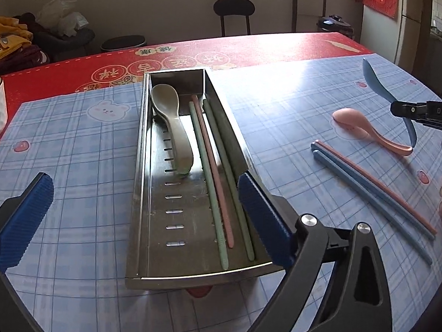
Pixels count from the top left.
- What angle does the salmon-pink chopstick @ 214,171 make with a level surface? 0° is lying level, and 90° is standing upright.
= 1 degree.
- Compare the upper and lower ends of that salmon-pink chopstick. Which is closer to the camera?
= The lower end.
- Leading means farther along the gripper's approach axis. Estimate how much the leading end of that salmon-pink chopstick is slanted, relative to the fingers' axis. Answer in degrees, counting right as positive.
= 2
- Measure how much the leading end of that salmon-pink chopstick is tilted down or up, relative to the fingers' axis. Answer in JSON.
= {"direction": "up", "degrees": 18}
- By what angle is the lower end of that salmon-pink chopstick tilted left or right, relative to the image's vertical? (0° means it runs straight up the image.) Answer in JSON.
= {"direction": "right", "degrees": 14}
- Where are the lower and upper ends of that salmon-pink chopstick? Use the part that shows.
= 231,247 and 193,94
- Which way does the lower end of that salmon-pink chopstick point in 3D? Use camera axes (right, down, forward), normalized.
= [0.22, 0.74, -0.64]
